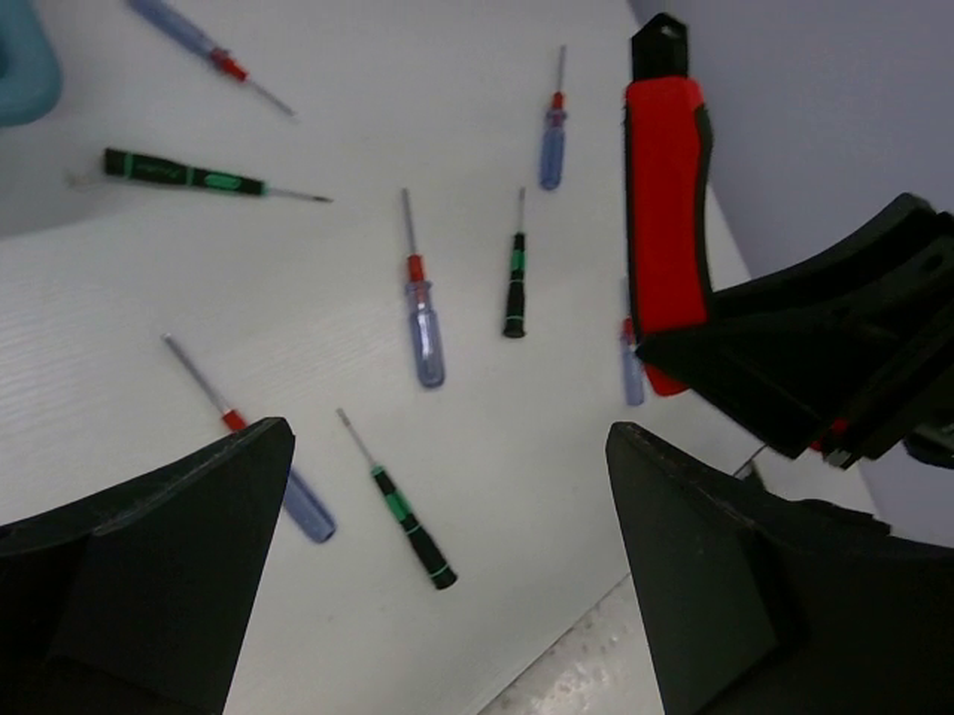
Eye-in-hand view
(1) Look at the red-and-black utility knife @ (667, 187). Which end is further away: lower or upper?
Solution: The lower end.
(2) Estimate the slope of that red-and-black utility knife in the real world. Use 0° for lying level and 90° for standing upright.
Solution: 28°.
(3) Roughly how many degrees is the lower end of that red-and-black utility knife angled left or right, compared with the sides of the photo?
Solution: Right by 2°.
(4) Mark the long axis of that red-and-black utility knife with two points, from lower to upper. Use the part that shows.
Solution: (672, 339) and (661, 14)
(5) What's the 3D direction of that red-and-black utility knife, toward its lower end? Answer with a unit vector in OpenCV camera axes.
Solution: x=0.19, y=0.86, z=0.48
